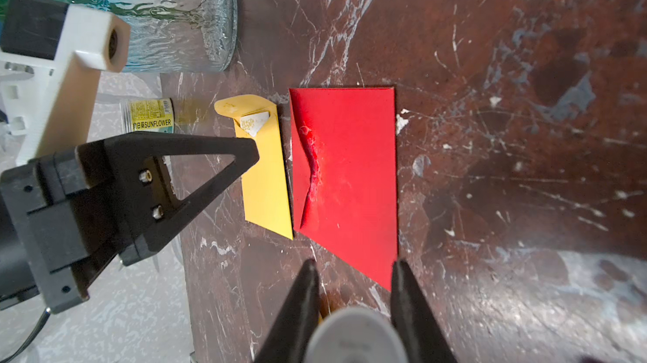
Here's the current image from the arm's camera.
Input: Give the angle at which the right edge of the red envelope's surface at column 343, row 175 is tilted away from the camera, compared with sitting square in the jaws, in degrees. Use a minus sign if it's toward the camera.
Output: -48
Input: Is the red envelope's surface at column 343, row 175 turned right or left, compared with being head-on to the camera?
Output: Left
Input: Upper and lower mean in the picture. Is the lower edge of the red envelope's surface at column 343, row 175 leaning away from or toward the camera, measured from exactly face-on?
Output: Away
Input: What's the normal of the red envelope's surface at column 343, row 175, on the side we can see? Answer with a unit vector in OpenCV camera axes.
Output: [-0.81, 0.20, -0.56]
